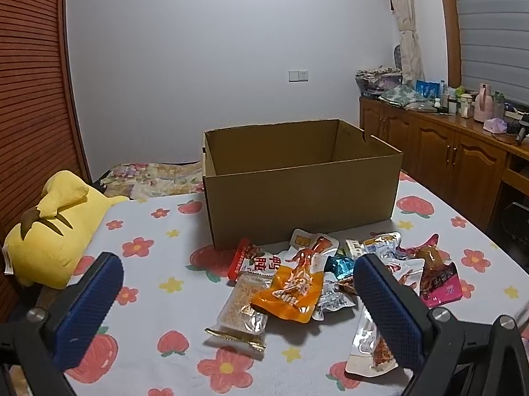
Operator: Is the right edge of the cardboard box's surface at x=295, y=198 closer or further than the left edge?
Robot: further
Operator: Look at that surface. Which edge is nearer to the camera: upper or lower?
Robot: the upper edge
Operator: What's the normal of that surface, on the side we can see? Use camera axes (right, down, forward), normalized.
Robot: x=0.21, y=0.51, z=-0.84
